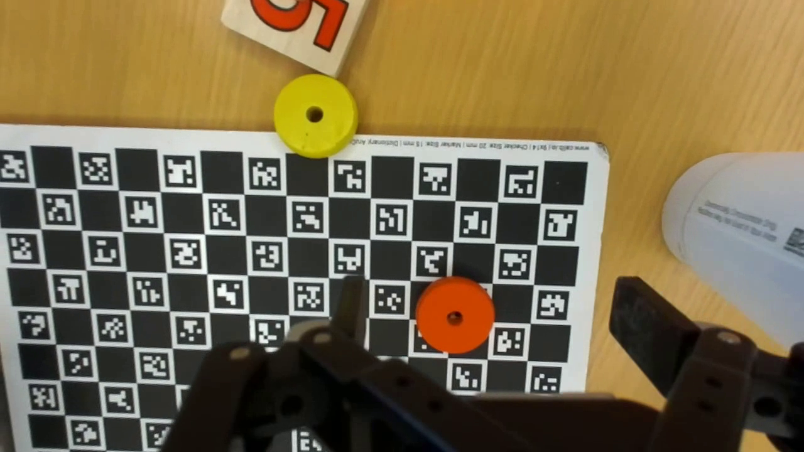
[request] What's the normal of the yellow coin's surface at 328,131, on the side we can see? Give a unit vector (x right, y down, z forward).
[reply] (-0.02, -0.02, -1.00)
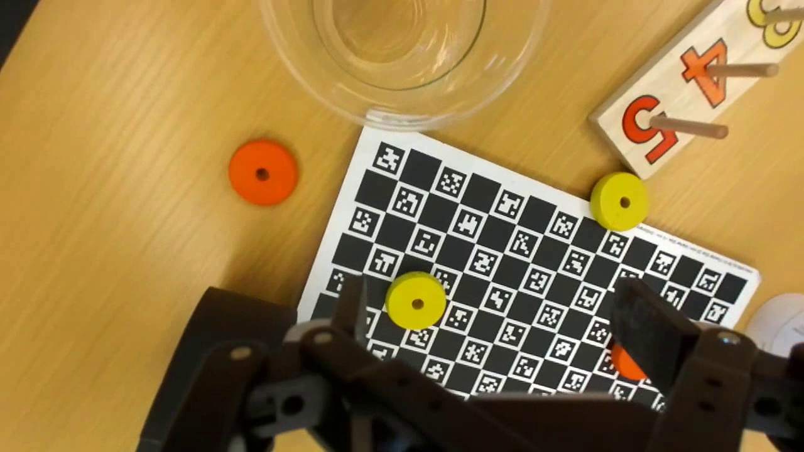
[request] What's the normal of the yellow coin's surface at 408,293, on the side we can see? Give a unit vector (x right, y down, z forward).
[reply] (0.16, 0.23, -0.96)
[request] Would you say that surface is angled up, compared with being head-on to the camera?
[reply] no
